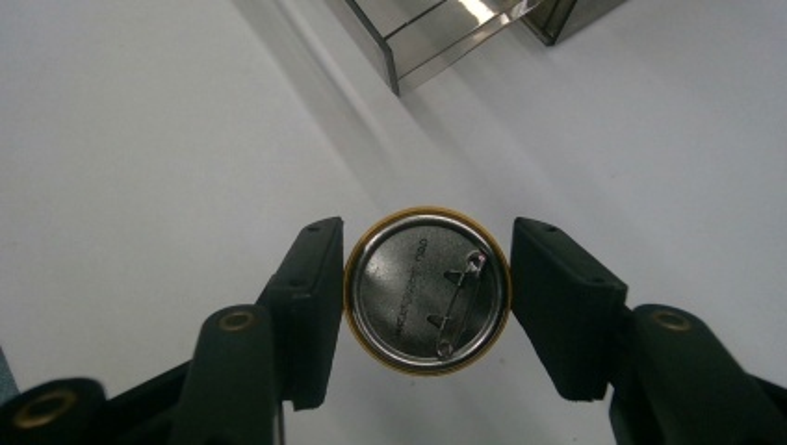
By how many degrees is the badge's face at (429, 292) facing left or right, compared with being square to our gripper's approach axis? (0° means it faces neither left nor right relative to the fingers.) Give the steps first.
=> Normal (right, down, forward): [-0.01, -0.08, -1.00]
Fingers: [-0.01, -0.31, 0.95]
Result: Left by 1°.
